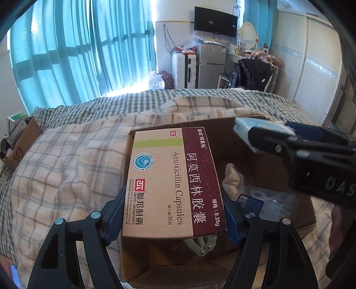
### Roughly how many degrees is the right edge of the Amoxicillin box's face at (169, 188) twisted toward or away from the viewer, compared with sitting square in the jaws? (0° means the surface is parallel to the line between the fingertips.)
3 degrees toward the viewer

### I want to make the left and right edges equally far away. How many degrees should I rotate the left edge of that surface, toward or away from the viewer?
turn it 4 degrees toward the viewer

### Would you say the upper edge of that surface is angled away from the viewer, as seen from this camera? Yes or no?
yes

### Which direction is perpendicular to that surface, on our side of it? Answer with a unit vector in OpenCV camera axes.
[-0.02, -0.67, -0.74]

